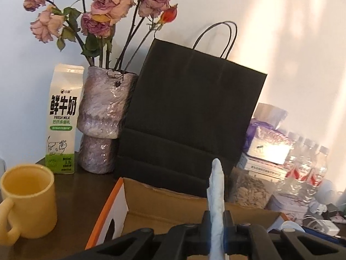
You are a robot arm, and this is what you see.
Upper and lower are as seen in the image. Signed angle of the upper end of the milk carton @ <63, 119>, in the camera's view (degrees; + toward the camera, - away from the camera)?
13
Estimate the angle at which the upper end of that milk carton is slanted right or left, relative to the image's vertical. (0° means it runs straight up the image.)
6 deg right
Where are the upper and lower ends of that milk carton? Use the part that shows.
<72, 65> and <61, 174>
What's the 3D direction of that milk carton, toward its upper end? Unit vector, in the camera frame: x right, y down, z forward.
(0.23, -0.95, -0.19)
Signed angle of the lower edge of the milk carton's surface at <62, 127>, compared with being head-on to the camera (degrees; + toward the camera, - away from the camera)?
-17
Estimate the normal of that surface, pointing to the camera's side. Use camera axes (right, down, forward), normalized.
(0.52, 0.32, -0.79)
